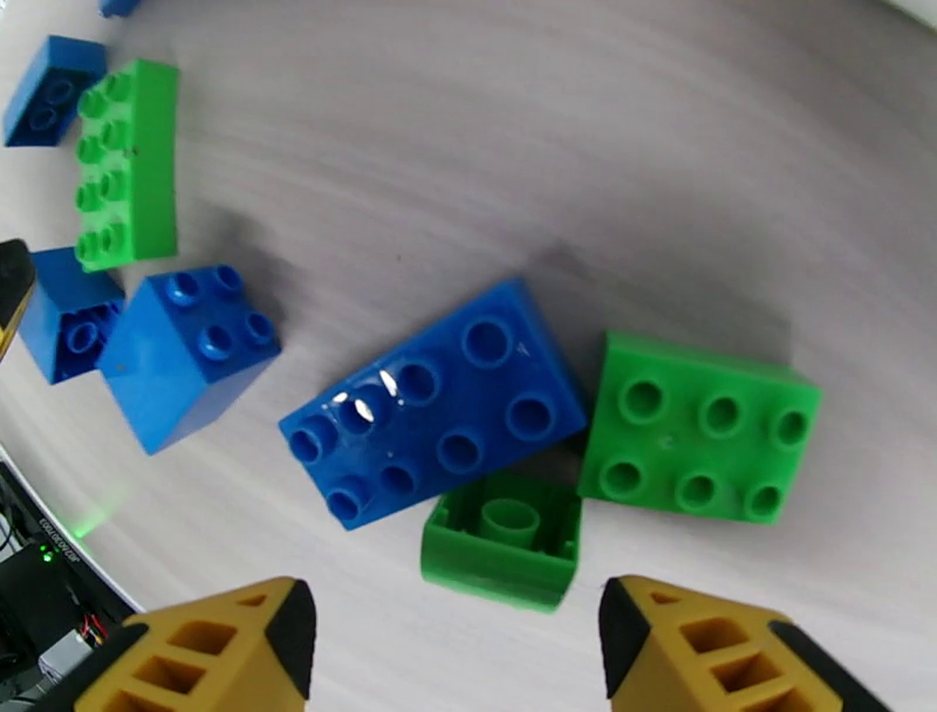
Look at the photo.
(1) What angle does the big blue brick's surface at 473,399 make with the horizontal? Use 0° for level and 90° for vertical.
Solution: 5°
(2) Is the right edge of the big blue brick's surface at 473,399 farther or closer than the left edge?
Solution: closer
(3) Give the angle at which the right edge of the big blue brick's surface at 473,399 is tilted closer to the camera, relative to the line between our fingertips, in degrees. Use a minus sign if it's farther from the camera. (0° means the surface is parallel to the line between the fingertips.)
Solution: 14
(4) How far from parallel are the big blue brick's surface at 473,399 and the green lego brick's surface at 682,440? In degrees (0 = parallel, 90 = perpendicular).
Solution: 5°
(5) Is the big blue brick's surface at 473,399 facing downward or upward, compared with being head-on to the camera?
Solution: down
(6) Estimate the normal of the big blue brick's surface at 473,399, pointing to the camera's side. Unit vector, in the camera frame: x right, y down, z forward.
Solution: (-0.24, 0.14, -0.96)
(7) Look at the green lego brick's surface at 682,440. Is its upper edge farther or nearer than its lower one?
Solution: nearer
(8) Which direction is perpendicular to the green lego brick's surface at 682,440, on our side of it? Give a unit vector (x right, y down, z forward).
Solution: (-0.24, 0.22, -0.95)
